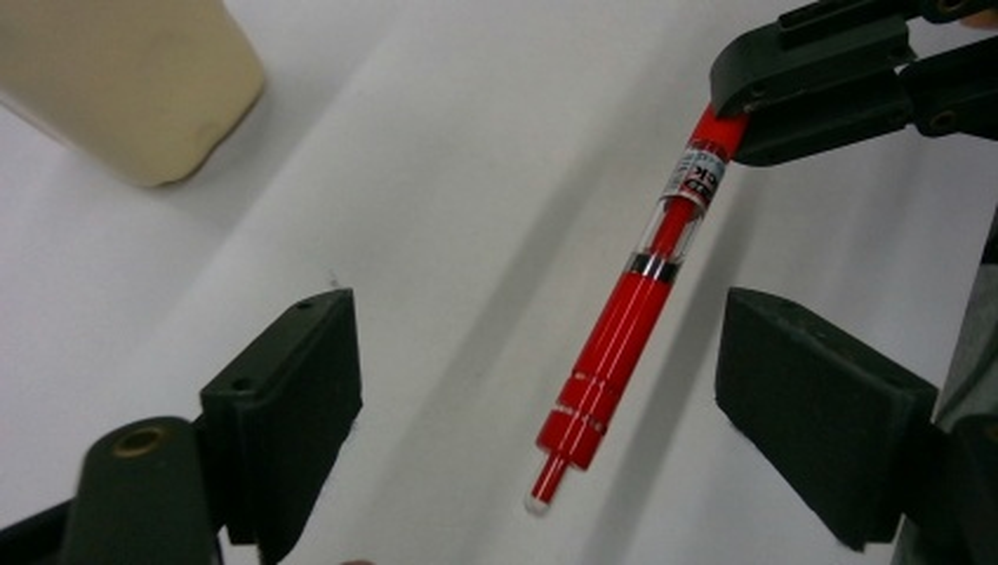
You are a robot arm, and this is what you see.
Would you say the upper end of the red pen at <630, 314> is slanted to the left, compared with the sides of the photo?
No.

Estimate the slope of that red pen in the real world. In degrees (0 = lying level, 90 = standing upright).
3°.

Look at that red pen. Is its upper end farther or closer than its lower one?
Farther.

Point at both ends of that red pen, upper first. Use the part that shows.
<727, 111> and <536, 509>

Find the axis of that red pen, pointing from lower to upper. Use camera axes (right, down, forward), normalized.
[0.49, -0.80, 0.34]

